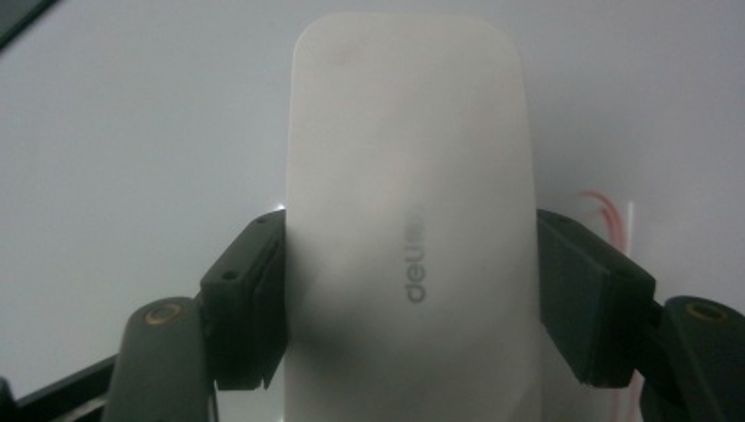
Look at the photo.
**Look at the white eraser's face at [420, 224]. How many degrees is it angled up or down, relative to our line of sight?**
Up by 8°

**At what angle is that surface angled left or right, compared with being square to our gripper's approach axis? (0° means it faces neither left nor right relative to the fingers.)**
Right by 2°

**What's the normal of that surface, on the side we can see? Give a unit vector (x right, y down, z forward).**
x=0.03, y=-0.17, z=-0.99

